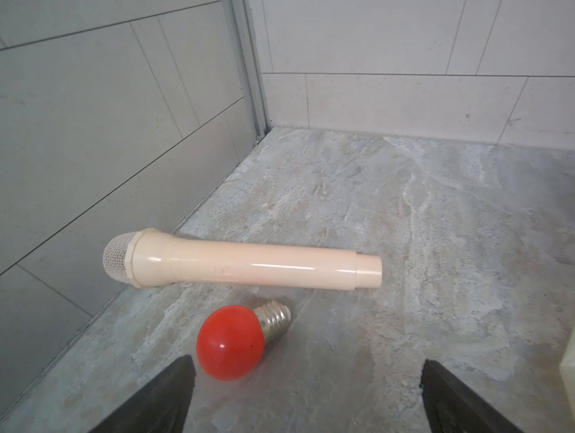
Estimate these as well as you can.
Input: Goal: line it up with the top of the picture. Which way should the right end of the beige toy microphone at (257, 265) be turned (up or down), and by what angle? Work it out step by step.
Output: Ends: right (381, 273); left (103, 256)
Result: Turn it 3 degrees up
